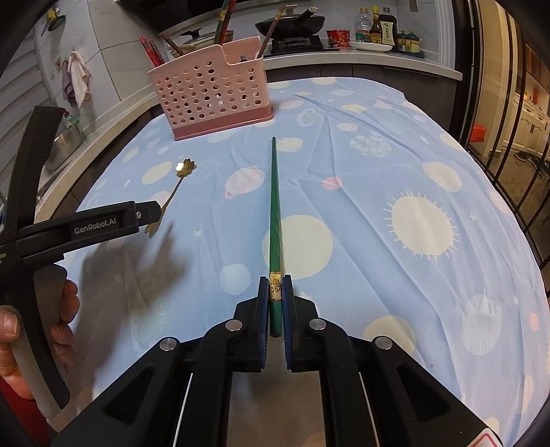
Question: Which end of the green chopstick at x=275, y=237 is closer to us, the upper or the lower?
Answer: lower

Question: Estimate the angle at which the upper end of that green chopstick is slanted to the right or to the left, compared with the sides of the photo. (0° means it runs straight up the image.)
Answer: left by 1 degree

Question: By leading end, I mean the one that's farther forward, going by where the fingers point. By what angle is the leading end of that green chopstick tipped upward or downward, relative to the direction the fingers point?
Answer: up by 34 degrees

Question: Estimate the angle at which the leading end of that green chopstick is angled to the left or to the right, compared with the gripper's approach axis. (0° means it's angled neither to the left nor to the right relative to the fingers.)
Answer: left by 1 degree

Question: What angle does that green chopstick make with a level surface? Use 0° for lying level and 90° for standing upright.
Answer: 4 degrees

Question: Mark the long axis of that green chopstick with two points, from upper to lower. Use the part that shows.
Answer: x=273, y=137 and x=276, y=337

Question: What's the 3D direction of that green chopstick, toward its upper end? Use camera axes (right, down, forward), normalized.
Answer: [-0.01, -0.72, 0.69]

